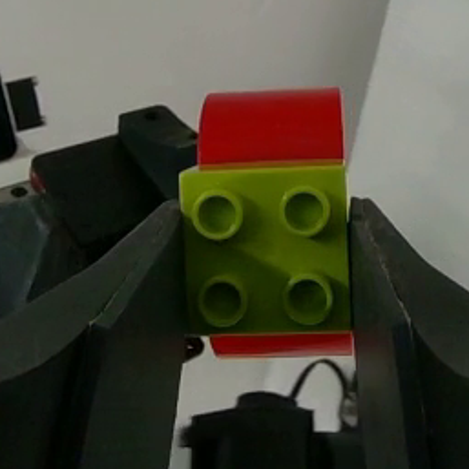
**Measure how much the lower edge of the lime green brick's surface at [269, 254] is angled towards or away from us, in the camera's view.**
6 degrees away

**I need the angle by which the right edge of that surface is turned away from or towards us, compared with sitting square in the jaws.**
4 degrees towards

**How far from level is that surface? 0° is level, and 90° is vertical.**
68 degrees

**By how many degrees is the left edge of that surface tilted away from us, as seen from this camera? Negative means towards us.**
7

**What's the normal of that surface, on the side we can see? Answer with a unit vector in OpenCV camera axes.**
[-0.16, 0.08, -0.98]

